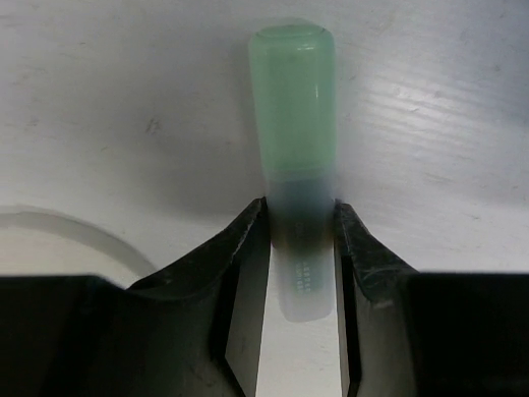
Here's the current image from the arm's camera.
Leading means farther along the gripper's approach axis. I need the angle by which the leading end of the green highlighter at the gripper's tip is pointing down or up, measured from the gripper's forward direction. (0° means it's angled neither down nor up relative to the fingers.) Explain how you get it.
Ends: upper [289, 25]; lower [309, 320]
Axis, lower to upper (right, down, forward): [-0.10, -0.82, -0.57]
Fingers: [0.09, -0.82, 0.56]
Result: Up by 70°
